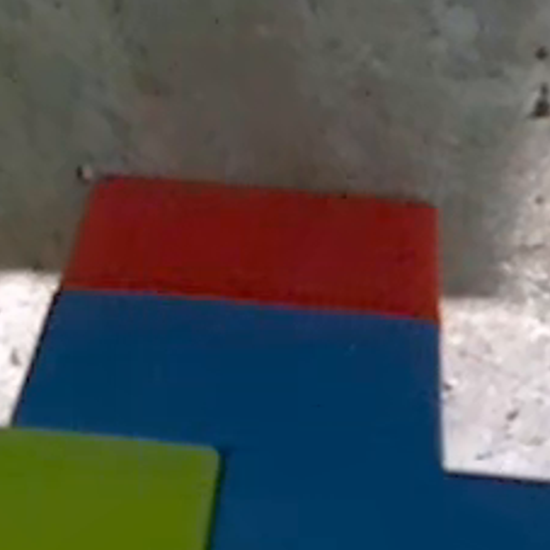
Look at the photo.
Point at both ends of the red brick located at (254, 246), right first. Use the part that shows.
(446, 262) and (64, 230)
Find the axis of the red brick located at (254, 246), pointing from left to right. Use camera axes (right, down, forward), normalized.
[1.00, 0.08, 0.00]
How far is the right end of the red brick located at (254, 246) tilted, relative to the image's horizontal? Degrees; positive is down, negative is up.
5
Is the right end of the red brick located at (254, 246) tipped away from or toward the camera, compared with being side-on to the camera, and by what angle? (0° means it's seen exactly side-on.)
1° toward.
